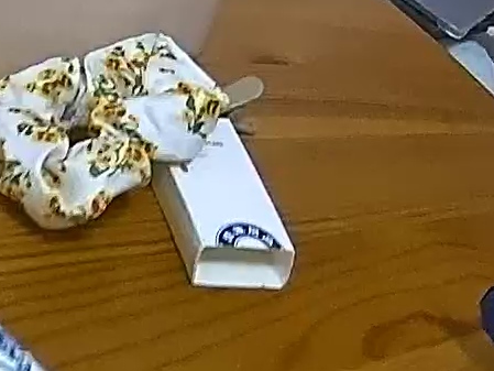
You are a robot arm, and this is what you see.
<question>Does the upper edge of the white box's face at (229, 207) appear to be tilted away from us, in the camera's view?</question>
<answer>Yes</answer>
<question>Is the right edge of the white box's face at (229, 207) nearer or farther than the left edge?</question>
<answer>Farther</answer>
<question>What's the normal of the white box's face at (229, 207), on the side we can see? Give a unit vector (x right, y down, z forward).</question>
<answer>x=0.36, y=-0.74, z=-0.57</answer>
